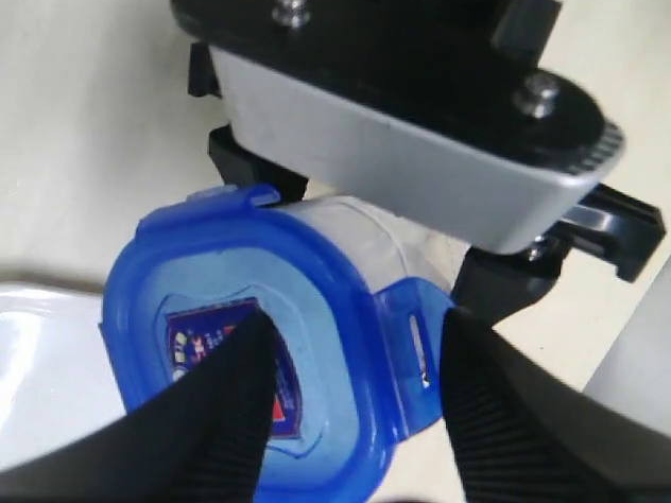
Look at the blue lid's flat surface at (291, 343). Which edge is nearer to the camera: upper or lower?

Upper

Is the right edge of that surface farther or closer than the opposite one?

Closer

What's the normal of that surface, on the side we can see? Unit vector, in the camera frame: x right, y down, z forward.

x=-0.41, y=0.21, z=-0.89

